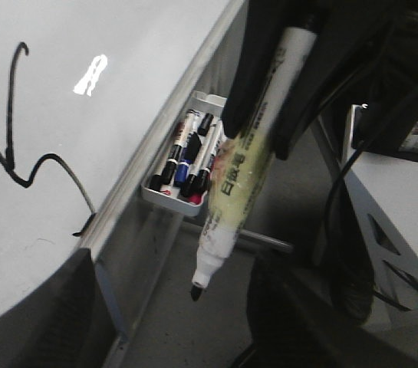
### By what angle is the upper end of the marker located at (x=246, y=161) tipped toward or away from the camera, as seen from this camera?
19 degrees toward.

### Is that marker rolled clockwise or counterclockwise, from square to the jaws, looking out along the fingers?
Clockwise.

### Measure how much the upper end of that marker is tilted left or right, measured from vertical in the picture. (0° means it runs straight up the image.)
21 degrees right.

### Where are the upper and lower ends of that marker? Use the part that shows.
(x=299, y=27) and (x=197, y=287)

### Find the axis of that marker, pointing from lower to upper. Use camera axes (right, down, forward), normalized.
(0.32, -0.88, -0.37)

